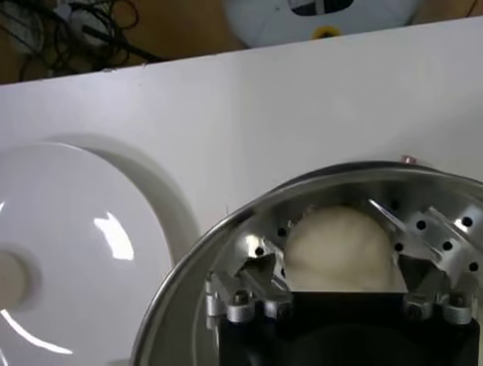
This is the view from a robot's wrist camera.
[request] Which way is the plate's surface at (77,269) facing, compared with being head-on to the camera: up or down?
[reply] Down
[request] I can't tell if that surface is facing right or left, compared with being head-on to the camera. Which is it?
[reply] Left
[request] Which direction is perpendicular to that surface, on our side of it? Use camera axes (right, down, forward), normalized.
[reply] (-0.33, 0.10, -0.94)
